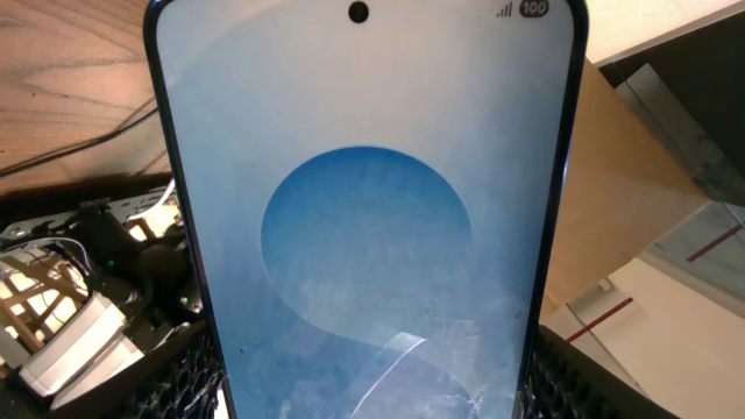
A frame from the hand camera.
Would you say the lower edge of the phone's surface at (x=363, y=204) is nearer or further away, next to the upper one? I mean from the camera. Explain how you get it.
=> Normal (right, down, forward): x=-0.02, y=0.33, z=-0.94
Result: further away
